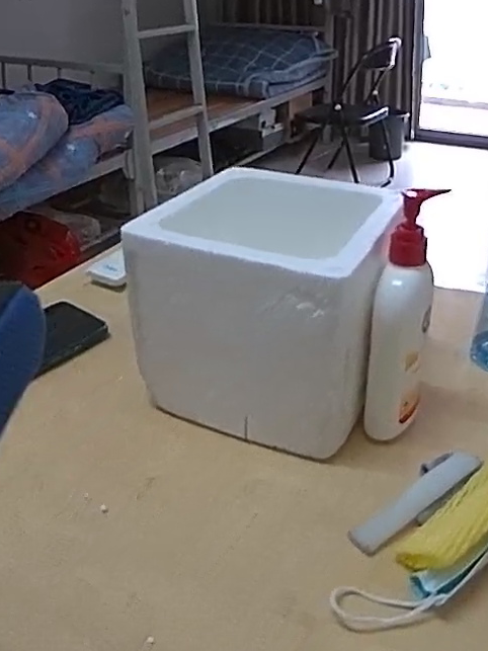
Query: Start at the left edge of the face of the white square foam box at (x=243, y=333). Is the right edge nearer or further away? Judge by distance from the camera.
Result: nearer
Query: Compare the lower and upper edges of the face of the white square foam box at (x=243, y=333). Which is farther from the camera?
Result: the lower edge
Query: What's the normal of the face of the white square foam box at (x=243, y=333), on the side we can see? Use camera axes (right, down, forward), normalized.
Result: (-0.45, 0.47, -0.76)
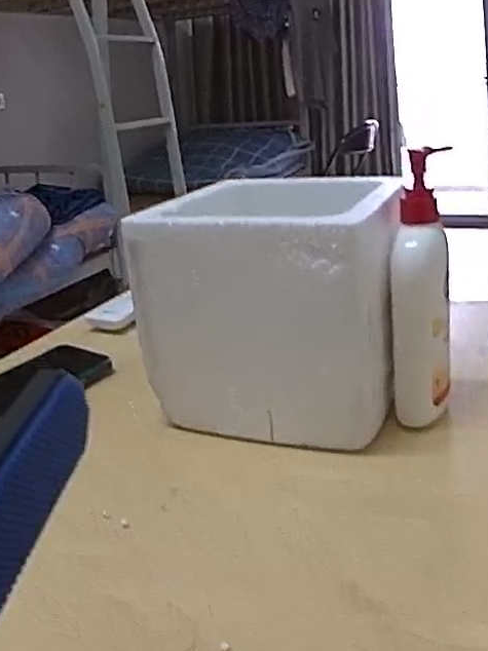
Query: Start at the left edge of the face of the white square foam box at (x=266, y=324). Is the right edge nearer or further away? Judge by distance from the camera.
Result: nearer
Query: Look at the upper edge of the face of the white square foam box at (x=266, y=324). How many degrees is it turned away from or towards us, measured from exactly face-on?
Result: towards us by 23 degrees
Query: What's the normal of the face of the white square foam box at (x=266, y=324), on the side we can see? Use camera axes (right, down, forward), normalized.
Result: (-0.40, 0.37, -0.84)
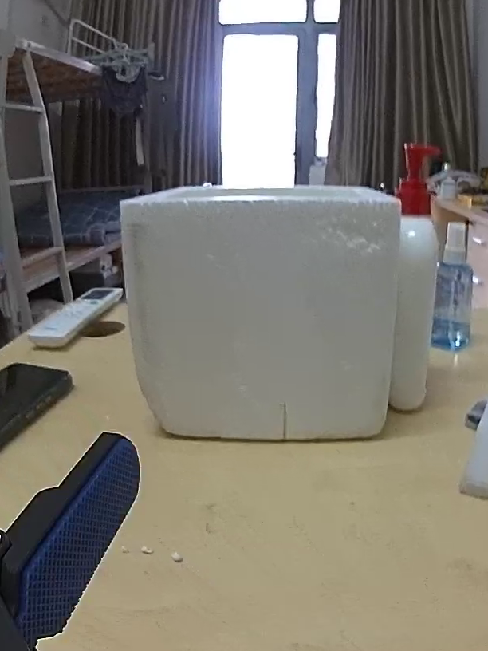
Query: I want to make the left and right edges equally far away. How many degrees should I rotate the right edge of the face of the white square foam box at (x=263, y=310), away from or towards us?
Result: turn it away from us by 4 degrees
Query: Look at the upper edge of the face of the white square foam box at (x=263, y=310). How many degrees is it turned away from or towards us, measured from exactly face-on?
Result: towards us by 18 degrees
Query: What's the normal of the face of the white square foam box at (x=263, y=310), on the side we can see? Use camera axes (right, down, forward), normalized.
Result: (-0.10, 0.33, -0.94)
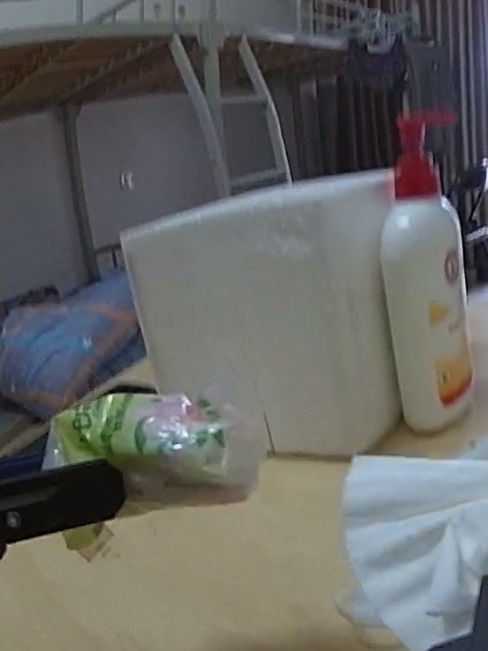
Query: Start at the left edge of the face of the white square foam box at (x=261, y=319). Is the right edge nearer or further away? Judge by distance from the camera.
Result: nearer
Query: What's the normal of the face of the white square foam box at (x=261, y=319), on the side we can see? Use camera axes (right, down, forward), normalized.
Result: (-0.57, 0.34, -0.75)
